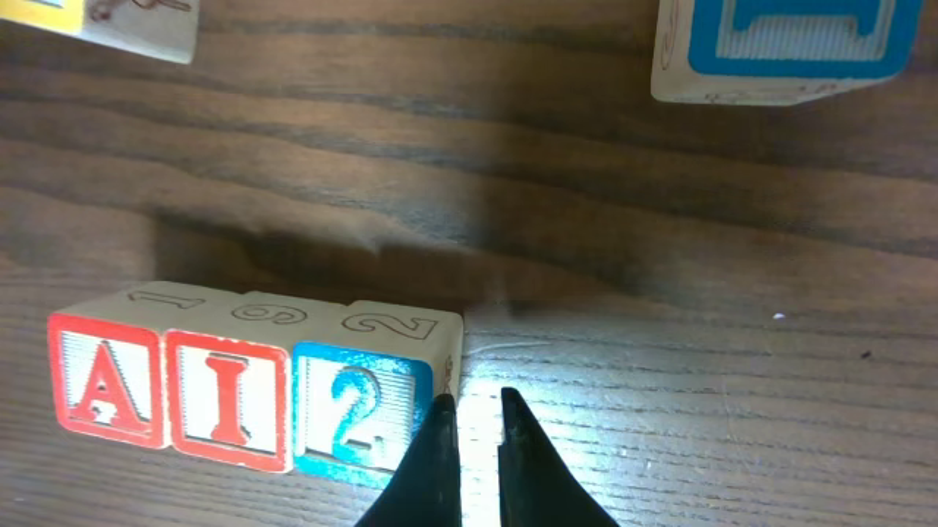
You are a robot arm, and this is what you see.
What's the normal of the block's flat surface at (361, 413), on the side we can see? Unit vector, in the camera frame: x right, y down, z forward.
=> [-0.17, 0.17, -0.97]
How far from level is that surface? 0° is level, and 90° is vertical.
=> 2 deg
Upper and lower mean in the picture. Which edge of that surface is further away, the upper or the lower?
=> The lower edge
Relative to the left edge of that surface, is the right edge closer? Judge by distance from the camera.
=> Yep
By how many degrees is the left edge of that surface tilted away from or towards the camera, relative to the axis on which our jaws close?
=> Away from the camera by 10 deg
